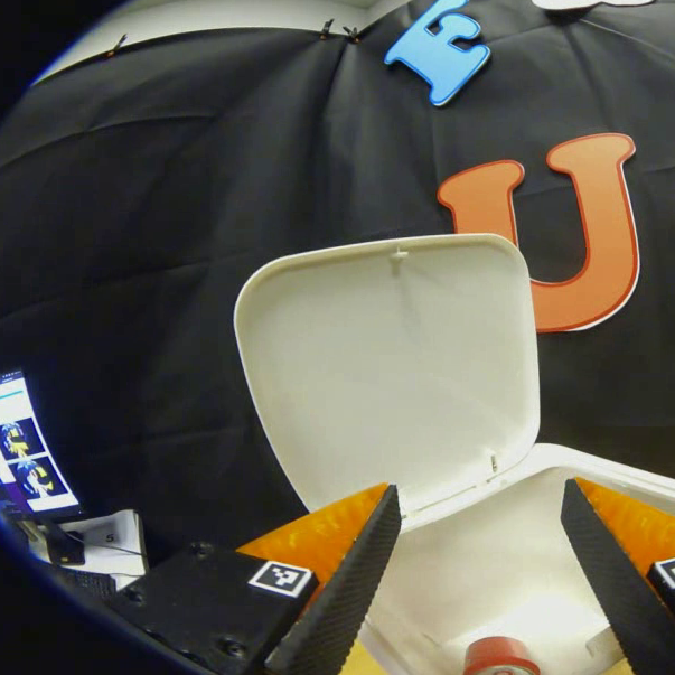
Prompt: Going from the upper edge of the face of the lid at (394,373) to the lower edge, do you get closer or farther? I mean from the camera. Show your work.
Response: Normal (right, down, forward): (0.25, 0.11, -0.96)
Result: Farther.

